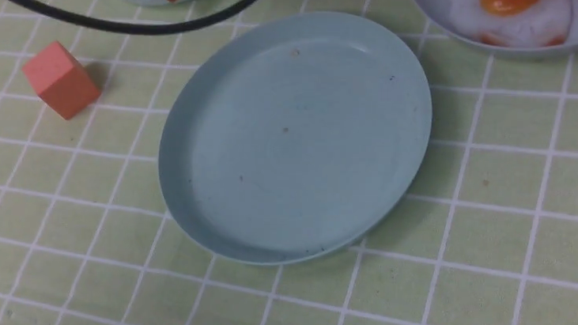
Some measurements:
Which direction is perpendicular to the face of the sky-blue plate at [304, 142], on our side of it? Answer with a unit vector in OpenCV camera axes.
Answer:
[-0.34, -0.48, -0.81]
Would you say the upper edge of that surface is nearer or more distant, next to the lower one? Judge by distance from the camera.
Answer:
More distant.
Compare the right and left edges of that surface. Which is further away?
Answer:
Left.
